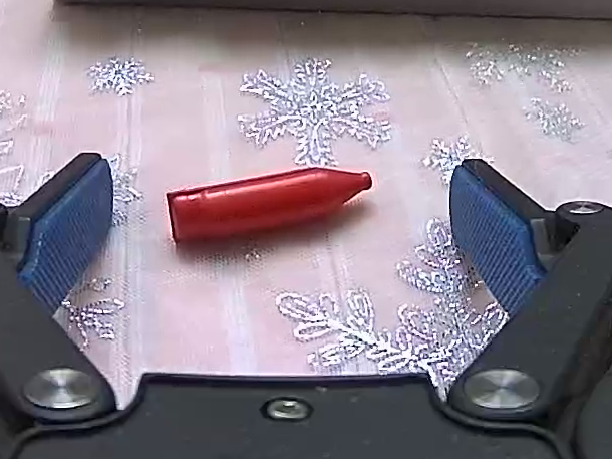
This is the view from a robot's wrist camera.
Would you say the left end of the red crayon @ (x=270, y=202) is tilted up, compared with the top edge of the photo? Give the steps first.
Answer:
Ends: left (x=167, y=220); right (x=372, y=183)
Result: No.
